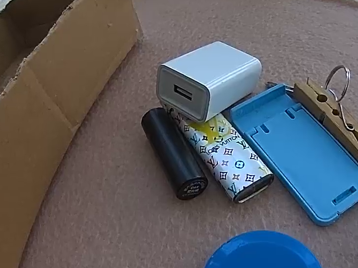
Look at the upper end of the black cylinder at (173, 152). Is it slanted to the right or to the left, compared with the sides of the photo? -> Left.
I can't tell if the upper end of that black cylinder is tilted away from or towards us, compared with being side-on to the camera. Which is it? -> Away.
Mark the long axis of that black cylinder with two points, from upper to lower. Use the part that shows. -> (150, 109) and (198, 195)
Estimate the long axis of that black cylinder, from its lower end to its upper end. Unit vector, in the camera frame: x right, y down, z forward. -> [-0.41, -0.67, 0.62]
